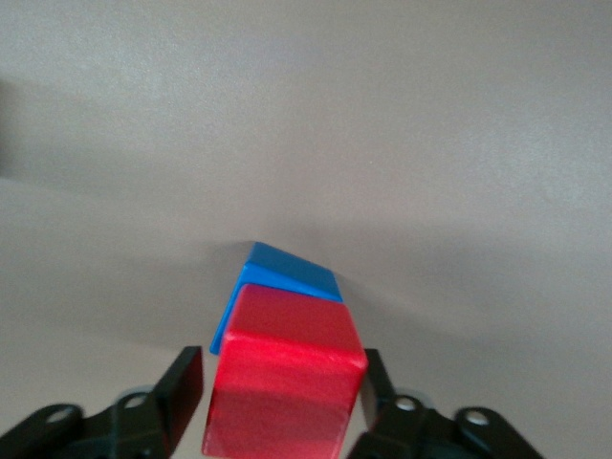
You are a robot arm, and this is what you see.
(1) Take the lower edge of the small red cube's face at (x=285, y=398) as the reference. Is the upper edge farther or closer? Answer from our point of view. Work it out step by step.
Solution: Normal (right, down, forward): x=0.04, y=0.20, z=-0.98
Result: Closer.
